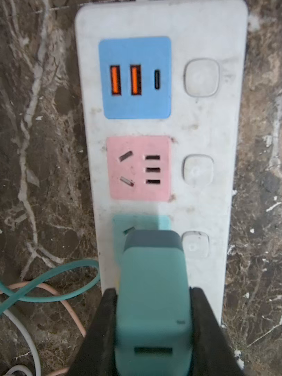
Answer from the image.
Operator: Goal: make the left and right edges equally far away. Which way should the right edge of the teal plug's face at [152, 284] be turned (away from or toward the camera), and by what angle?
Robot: Turn it 1° away from the camera.
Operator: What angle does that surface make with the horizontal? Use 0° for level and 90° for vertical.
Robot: 81°.
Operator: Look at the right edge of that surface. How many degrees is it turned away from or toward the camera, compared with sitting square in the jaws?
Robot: 1° toward.
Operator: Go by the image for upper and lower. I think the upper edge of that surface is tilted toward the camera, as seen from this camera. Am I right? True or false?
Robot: False.
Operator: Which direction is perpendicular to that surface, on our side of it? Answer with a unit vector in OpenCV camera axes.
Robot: [-0.03, -0.85, -0.52]
